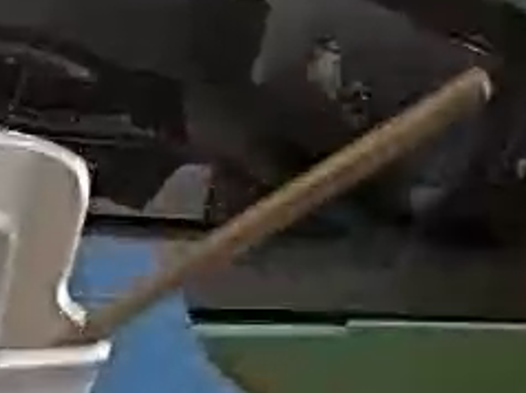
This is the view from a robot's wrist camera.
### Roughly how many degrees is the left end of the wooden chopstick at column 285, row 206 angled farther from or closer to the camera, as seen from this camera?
3° farther.

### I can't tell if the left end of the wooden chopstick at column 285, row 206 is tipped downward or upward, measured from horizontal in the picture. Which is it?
Down.

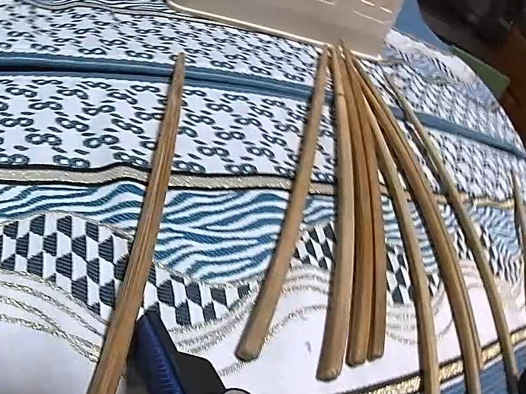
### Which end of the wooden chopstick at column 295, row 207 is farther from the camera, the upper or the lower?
Upper.

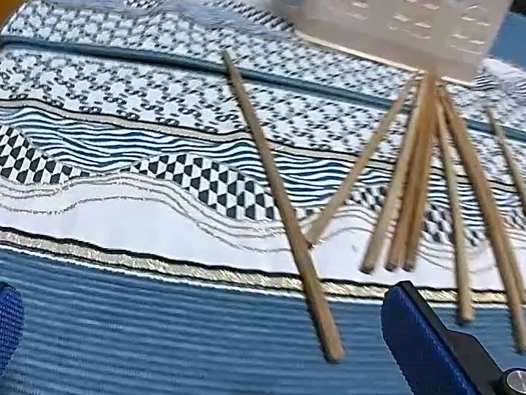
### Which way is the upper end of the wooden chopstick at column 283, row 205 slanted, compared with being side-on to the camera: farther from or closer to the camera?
Farther.

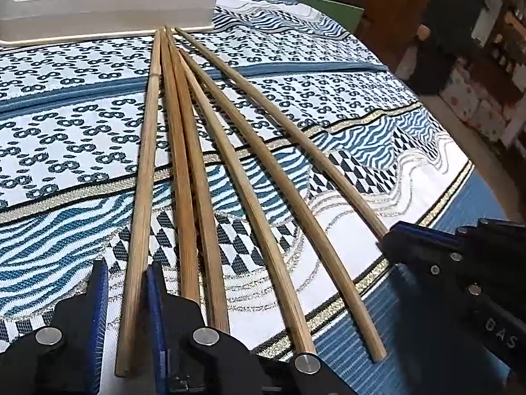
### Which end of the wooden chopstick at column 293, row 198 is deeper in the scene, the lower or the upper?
Upper.

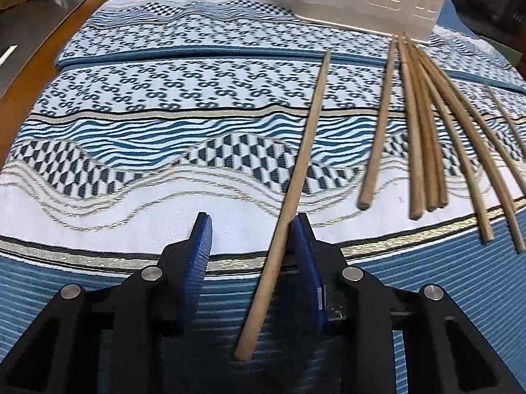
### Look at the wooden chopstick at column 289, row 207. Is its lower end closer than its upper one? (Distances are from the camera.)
Yes.

